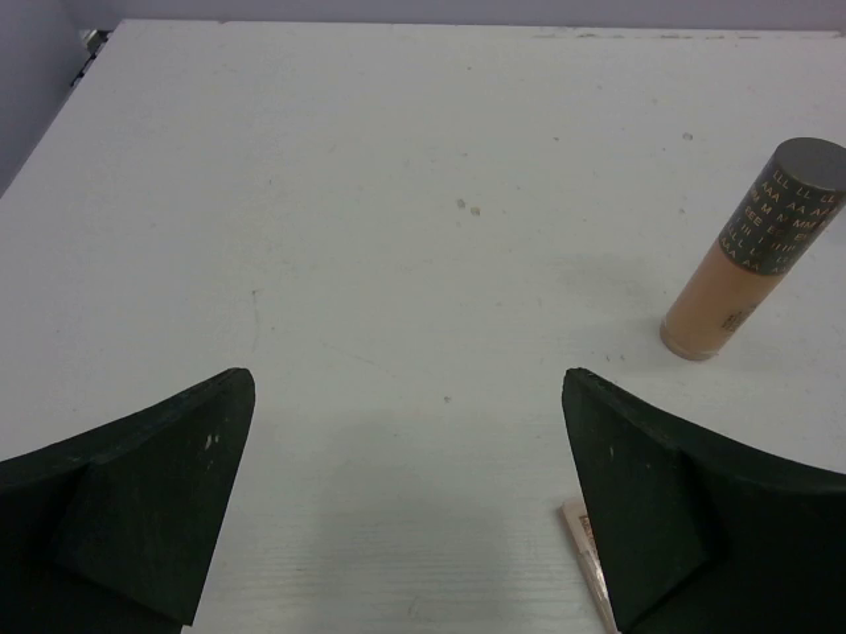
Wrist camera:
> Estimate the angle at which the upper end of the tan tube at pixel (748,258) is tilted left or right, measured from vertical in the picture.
Right by 36 degrees
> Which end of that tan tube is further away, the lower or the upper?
The lower end
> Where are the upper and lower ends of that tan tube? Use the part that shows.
(832,143) and (678,355)
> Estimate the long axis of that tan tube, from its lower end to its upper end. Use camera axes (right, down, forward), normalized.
[-0.03, -0.58, -0.82]
